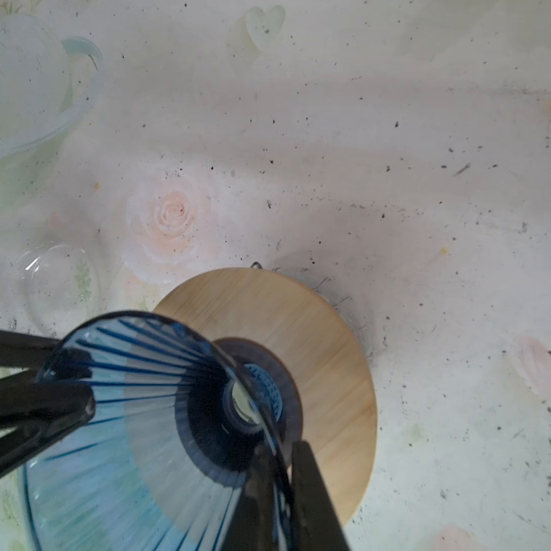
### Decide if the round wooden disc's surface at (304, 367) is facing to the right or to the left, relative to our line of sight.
Left

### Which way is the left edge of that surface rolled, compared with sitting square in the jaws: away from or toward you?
Away

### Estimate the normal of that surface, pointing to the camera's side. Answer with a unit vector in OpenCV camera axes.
[-0.31, 0.00, -0.95]

